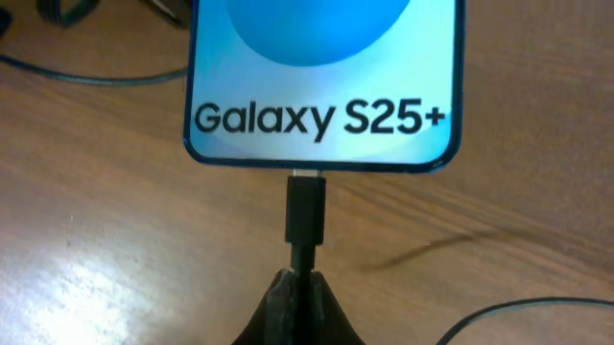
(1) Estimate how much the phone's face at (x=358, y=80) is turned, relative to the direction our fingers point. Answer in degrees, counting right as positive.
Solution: -11
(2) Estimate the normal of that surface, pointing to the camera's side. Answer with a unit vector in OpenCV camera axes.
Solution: x=-0.16, y=0.01, z=-0.99
